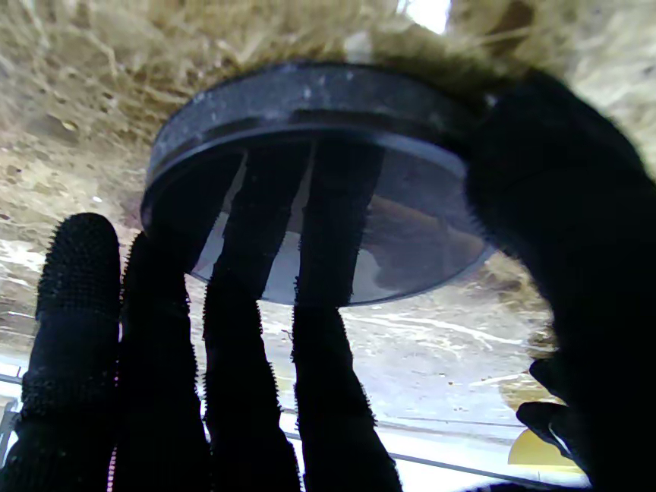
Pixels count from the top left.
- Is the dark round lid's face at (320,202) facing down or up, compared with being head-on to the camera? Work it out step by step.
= Normal (right, down, forward): [-0.03, 0.86, -0.51]
Result: Down
